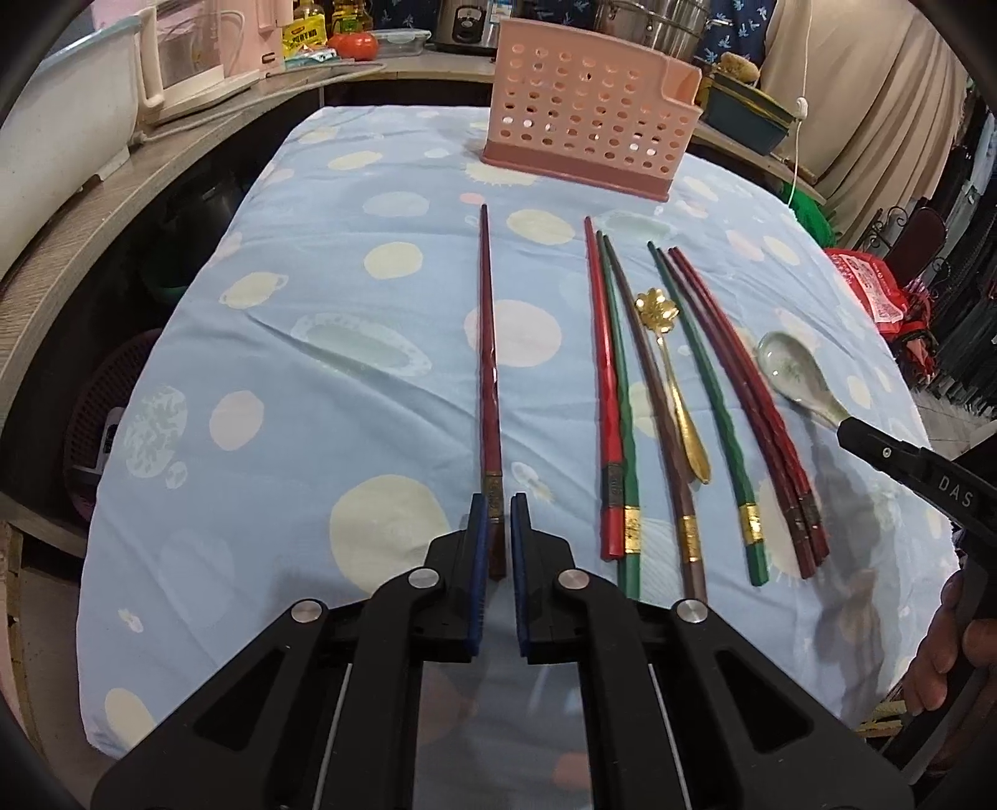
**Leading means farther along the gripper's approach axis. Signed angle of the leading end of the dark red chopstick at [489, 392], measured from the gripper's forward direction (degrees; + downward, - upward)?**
-42

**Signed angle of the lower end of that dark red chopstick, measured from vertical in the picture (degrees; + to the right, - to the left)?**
2

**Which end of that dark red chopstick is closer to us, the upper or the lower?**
Lower.

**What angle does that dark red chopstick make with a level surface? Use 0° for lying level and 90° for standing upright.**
1 degree.

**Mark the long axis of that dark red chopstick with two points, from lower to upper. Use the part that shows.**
[497, 579] and [483, 204]

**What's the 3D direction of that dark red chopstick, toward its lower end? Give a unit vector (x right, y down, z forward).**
[0.04, 0.84, -0.54]

